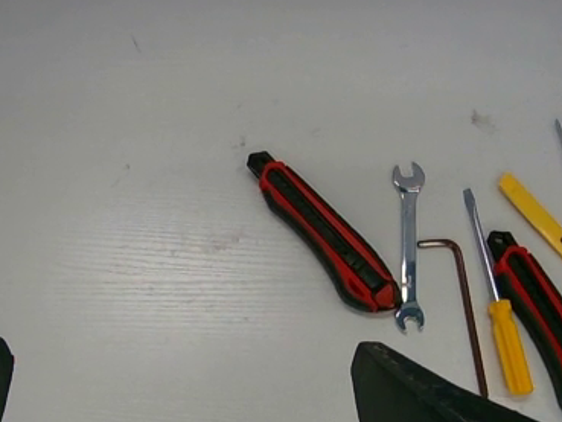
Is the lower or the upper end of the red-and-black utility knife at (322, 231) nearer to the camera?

lower

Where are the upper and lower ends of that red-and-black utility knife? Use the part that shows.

(254, 152) and (391, 311)

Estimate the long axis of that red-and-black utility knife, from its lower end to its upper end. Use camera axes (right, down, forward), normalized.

(-0.63, -0.73, 0.28)

